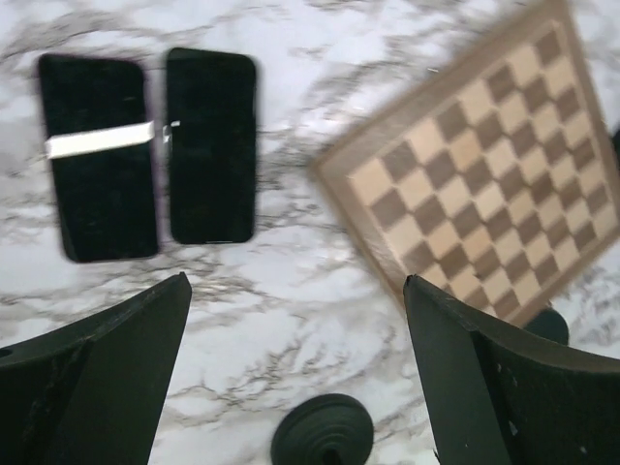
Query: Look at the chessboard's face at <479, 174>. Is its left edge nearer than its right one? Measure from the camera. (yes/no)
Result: yes
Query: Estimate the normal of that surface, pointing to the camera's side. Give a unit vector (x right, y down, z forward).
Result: [0.31, 0.21, -0.93]
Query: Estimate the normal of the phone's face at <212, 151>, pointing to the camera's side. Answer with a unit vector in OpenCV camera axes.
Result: [0.31, 0.23, -0.92]
